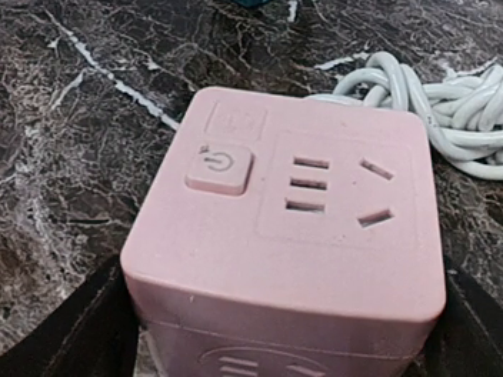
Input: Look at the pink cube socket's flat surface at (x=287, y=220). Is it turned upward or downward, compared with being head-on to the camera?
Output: Up.
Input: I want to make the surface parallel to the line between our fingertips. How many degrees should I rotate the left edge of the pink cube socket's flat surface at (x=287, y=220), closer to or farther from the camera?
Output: Turn it 3° farther from the camera.
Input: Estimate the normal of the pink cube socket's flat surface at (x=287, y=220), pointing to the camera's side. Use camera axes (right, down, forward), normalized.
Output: [0.01, -0.64, -0.77]
